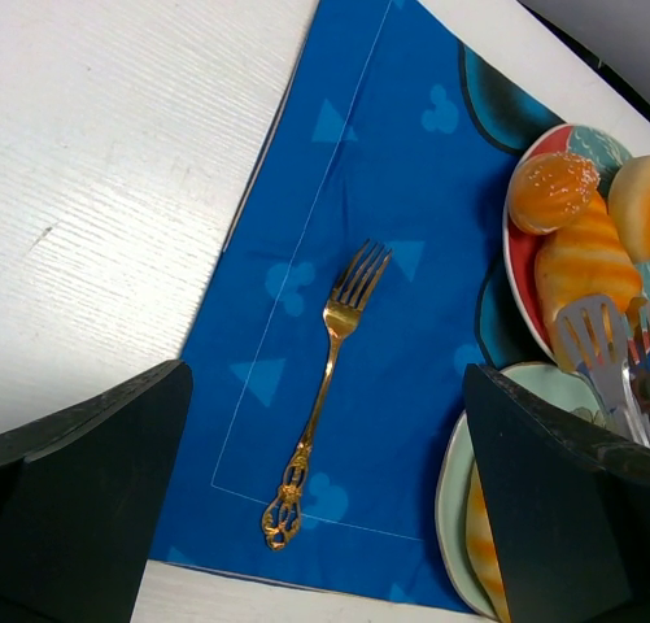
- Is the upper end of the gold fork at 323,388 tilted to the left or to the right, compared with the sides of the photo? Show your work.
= Ends: upper 368,239; lower 273,549
Result: right
